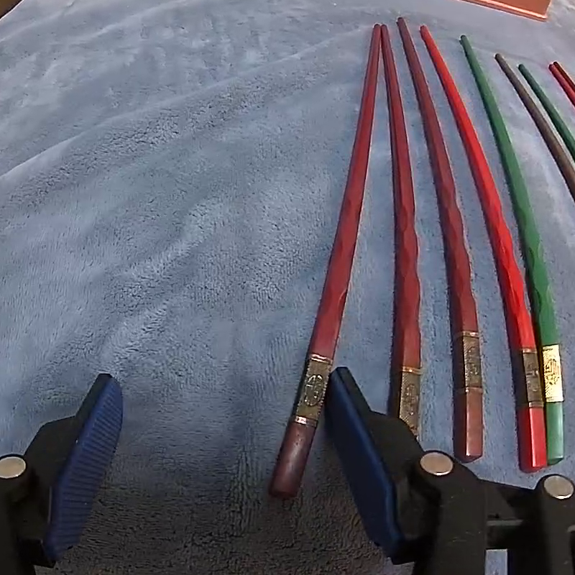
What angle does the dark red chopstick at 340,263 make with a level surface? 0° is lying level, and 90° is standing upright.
0 degrees
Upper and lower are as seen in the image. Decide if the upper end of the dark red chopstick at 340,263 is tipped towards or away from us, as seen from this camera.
Away
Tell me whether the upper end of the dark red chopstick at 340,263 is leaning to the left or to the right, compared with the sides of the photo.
Right
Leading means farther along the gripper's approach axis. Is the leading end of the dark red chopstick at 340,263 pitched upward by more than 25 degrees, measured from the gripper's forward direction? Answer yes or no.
Yes
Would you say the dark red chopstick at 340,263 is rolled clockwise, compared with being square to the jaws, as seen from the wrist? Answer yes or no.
Yes
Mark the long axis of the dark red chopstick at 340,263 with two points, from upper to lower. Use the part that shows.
376,24 and 280,498
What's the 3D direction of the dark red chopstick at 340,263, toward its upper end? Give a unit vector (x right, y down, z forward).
x=0.24, y=-0.84, z=0.48
